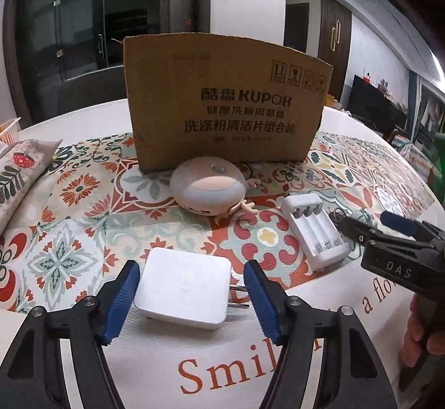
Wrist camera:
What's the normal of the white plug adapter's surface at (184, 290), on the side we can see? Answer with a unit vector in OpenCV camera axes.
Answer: (0.12, -0.69, -0.71)
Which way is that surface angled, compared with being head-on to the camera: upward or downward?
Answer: upward
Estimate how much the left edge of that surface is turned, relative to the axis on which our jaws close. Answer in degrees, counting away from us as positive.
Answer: 1
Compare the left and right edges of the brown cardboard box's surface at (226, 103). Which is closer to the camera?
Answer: the left edge
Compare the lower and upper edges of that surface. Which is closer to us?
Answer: the upper edge
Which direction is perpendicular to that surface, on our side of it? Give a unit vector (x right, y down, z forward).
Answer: (0.28, 0.72, -0.63)
